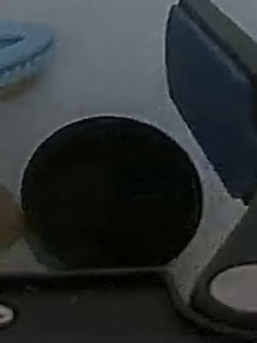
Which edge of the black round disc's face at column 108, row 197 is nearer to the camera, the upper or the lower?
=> the lower edge
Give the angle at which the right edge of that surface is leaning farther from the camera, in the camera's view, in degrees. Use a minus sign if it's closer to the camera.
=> 6
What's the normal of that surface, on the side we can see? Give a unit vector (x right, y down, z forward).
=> [0.11, -0.40, -0.91]
